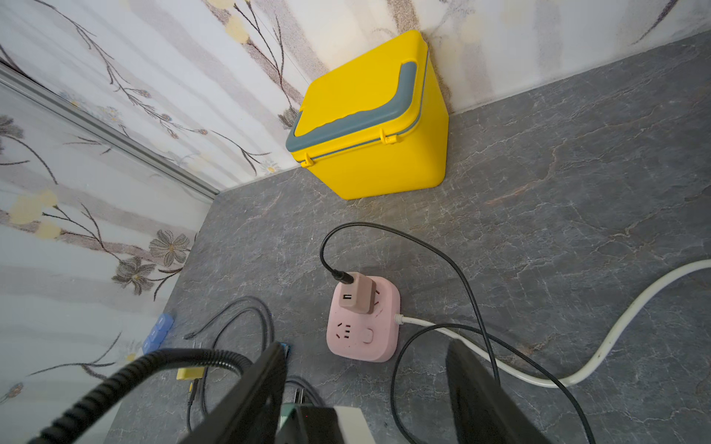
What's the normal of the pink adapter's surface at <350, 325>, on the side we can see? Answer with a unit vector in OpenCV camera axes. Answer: [-0.55, -0.44, -0.71]
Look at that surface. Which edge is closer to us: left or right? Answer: Right.
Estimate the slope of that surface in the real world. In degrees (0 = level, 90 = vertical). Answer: 0 degrees.
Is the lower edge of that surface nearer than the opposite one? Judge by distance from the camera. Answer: Yes.
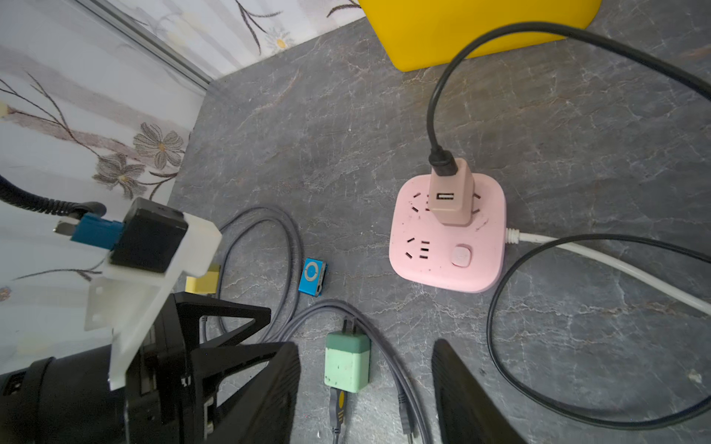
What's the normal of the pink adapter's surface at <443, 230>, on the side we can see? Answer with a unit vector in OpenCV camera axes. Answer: [-0.52, -0.27, -0.81]
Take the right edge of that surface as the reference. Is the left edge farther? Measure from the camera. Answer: Yes.
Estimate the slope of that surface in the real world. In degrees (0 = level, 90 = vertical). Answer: 1 degree.
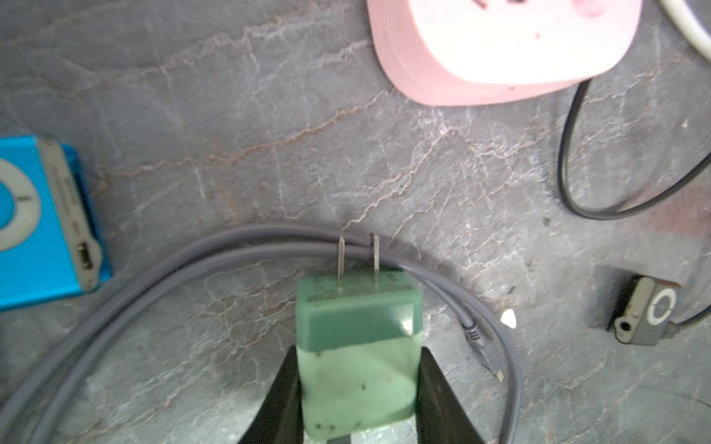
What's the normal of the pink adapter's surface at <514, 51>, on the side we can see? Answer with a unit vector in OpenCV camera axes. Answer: [0.27, 0.26, -0.93]
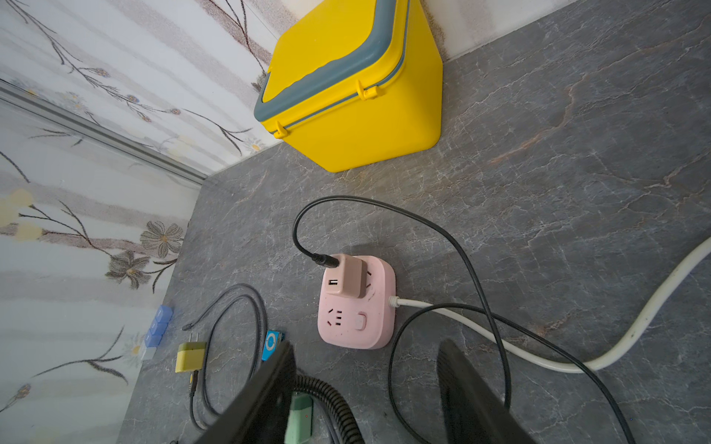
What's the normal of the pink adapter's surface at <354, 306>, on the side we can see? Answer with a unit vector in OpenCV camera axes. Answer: [-0.59, -0.34, -0.73]
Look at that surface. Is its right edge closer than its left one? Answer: Yes.
